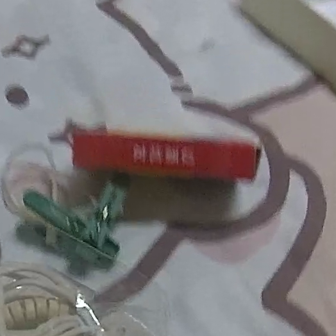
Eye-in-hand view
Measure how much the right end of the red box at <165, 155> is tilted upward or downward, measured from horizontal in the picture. downward by 5°
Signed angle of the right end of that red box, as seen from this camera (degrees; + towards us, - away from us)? 1
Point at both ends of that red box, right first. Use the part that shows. <259, 165> and <70, 149>
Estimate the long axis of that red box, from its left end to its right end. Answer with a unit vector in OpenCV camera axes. x=1.00, y=0.07, z=-0.01
